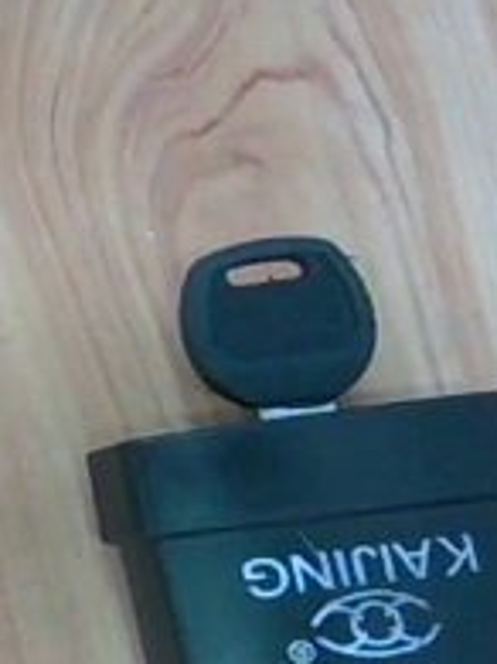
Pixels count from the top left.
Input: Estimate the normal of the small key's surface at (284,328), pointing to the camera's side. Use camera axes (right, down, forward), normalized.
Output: [0.31, -0.25, -0.92]
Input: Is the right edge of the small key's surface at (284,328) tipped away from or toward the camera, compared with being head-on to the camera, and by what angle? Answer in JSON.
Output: {"direction": "away", "degrees": 20}
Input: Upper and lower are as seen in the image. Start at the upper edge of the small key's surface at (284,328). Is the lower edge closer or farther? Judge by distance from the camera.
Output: Closer.
